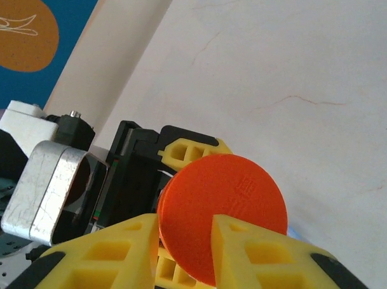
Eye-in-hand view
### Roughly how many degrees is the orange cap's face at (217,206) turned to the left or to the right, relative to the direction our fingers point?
10° right

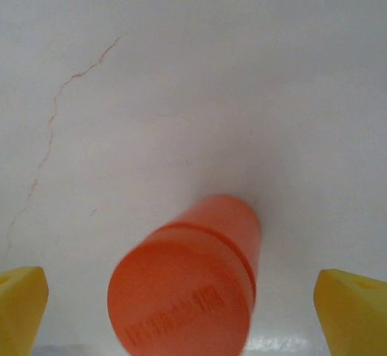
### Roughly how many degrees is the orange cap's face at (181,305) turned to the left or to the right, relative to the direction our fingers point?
15° left

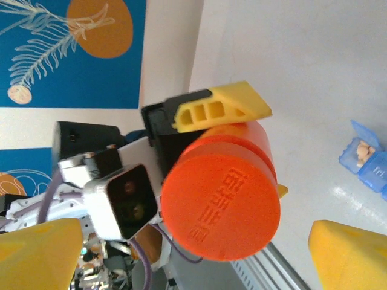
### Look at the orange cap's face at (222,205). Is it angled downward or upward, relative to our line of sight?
down

